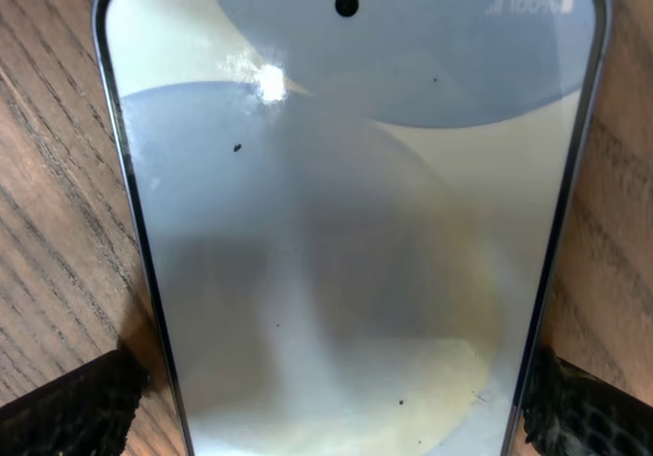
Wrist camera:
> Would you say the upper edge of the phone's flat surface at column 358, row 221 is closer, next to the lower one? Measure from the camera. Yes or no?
Yes.
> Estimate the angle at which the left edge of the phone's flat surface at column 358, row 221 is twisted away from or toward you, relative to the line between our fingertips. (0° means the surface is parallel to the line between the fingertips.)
0°.
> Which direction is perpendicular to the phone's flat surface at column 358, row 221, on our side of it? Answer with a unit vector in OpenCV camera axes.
(-0.02, 0.38, -0.93)
